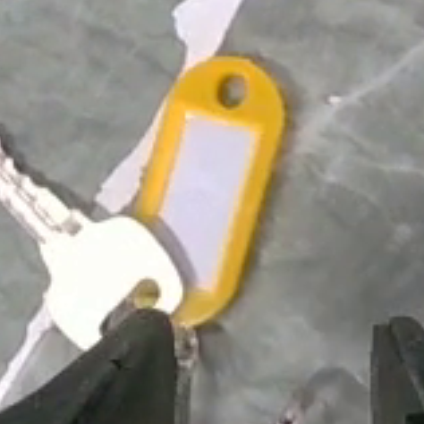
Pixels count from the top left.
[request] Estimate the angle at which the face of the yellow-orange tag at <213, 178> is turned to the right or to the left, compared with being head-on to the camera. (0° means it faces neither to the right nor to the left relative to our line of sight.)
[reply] To the left by 19°
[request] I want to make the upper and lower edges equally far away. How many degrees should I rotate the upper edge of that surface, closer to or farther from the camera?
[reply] Turn it closer to the camera by 5°
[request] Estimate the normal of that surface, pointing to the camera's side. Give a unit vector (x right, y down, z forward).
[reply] x=-0.33, y=-0.05, z=-0.94
